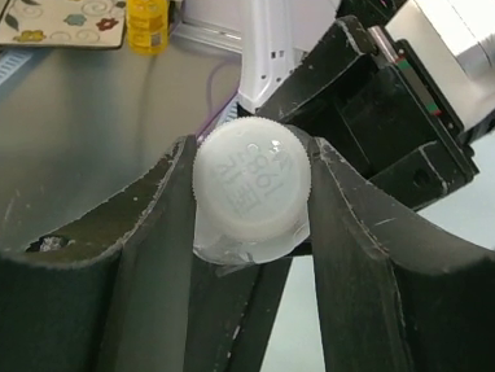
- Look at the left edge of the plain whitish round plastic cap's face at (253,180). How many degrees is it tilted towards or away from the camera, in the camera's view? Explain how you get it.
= Normal (right, down, forward): x=0.05, y=-0.13, z=-0.99
Result: 3 degrees towards
